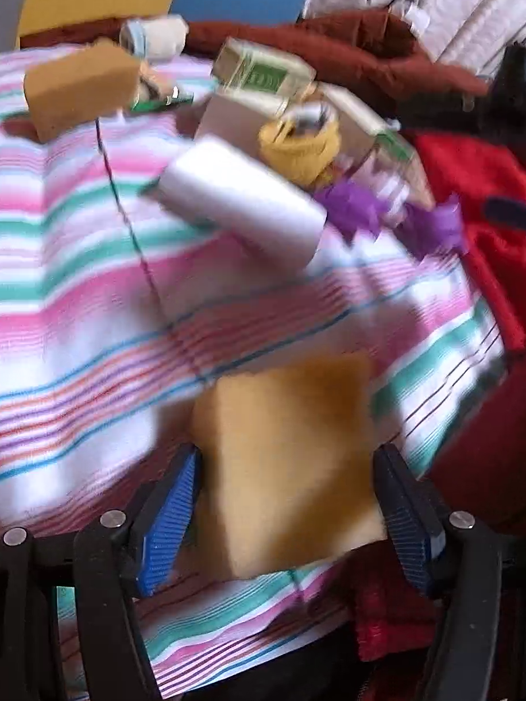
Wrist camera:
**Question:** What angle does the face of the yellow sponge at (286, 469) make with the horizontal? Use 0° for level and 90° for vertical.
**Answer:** 12 degrees

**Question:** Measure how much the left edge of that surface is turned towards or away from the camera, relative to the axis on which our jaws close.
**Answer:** towards the camera by 15 degrees

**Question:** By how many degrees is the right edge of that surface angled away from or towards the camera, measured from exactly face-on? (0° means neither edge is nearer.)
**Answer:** away from the camera by 16 degrees

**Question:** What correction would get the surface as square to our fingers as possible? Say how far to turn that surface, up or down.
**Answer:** turn it down by 35 degrees

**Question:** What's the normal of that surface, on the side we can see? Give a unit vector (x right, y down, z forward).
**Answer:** (0.21, -0.34, -0.92)

